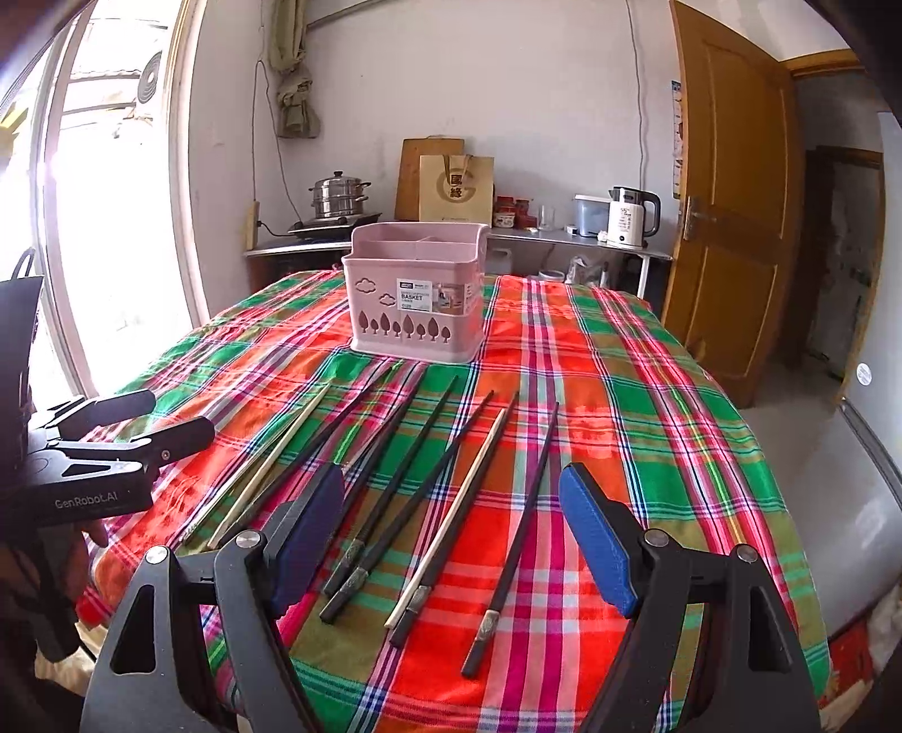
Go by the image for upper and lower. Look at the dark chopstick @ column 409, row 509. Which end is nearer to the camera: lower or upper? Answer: the lower end
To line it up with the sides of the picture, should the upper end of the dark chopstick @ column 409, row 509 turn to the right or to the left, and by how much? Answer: turn it to the left by 36°
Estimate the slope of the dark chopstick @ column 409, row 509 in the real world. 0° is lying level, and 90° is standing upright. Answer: 0°
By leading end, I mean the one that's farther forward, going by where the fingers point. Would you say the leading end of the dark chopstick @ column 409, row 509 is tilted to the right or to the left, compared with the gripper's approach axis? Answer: to the right
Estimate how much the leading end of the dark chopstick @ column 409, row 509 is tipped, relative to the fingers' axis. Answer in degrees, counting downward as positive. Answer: -16
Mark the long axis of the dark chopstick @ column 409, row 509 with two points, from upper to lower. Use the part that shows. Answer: column 491, row 391 and column 323, row 621
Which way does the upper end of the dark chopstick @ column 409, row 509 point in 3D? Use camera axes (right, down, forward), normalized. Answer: x=0.43, y=-0.44, z=0.79
